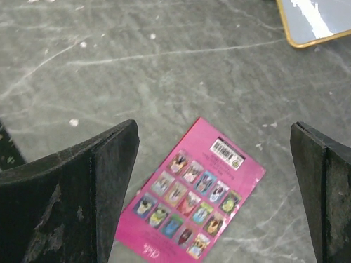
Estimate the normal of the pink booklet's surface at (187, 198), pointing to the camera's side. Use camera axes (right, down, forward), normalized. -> x=0.04, y=0.06, z=-1.00
